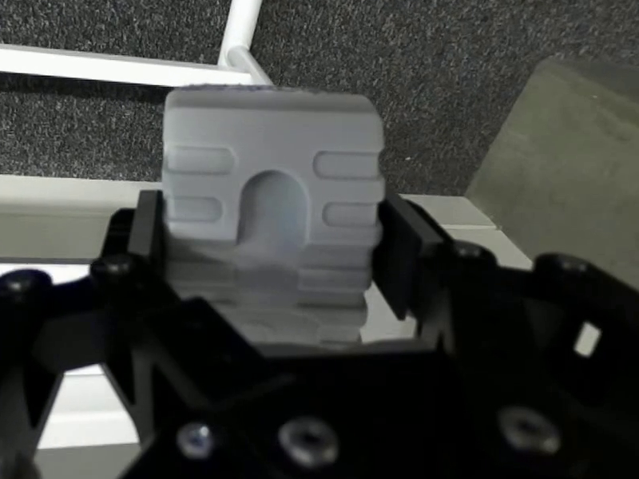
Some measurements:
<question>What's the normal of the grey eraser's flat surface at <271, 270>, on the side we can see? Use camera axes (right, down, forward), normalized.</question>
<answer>x=0.23, y=0.19, z=-0.95</answer>
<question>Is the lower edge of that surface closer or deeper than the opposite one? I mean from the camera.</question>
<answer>Deeper.</answer>
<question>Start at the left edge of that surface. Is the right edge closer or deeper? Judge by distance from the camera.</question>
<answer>Deeper.</answer>
